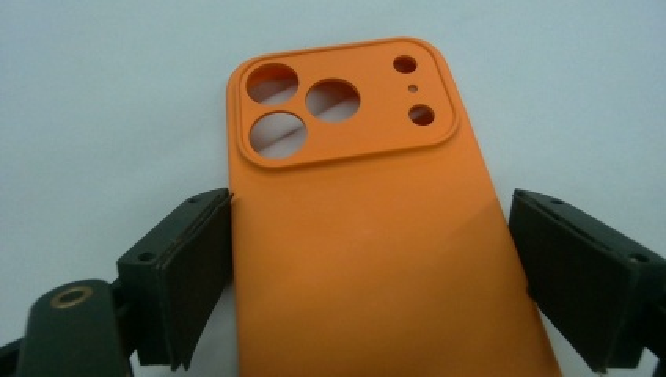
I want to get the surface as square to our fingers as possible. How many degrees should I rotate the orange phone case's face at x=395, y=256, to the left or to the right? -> Turn it 2° left.
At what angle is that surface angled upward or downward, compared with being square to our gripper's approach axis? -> 33° up.
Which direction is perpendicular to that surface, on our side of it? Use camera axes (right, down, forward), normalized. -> [0.03, -0.25, -0.97]
